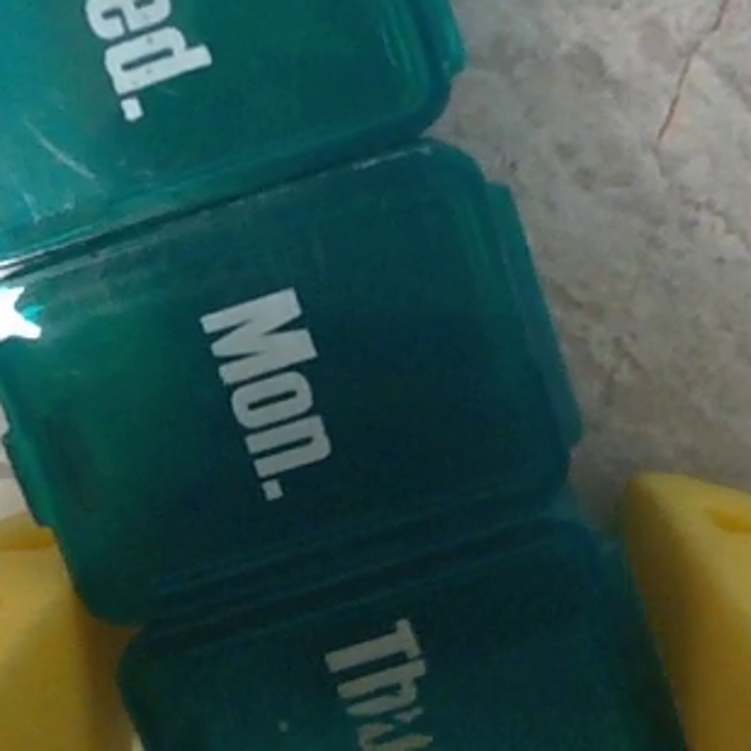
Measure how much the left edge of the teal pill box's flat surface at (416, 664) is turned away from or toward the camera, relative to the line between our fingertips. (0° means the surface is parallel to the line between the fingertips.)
3 degrees toward
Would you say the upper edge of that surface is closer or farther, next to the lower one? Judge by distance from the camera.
Closer
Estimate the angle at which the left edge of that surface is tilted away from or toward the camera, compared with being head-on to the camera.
5 degrees toward
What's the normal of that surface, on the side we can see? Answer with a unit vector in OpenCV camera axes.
(0.04, 0.34, -0.94)
